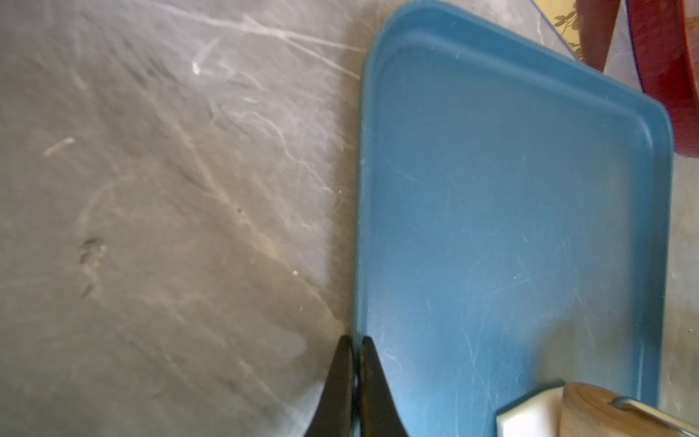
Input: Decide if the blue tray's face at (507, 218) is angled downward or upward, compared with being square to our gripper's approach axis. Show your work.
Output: Normal (right, down, forward): x=0.37, y=0.03, z=-0.93
Fingers: x=0.01, y=-0.47, z=0.88
Result: Up.
